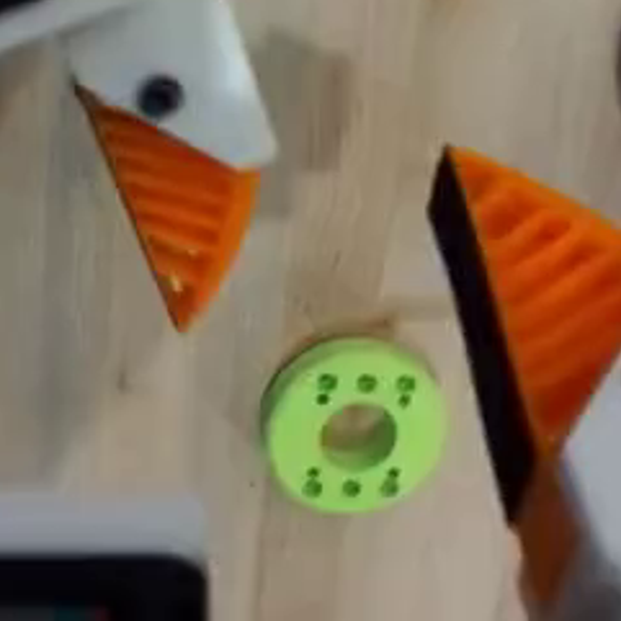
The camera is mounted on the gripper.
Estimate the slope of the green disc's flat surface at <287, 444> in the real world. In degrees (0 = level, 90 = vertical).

2 degrees

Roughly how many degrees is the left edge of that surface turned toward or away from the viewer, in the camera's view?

Toward by 14 degrees

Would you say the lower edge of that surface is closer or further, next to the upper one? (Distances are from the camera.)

Further

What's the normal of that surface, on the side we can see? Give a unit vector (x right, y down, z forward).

(0.24, 0.41, -0.88)

